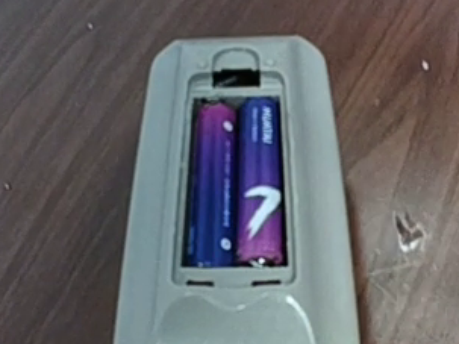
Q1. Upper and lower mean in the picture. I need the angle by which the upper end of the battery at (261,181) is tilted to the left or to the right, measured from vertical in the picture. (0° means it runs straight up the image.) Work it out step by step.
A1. Ends: upper (261,97); lower (260,266)
Result: 0°

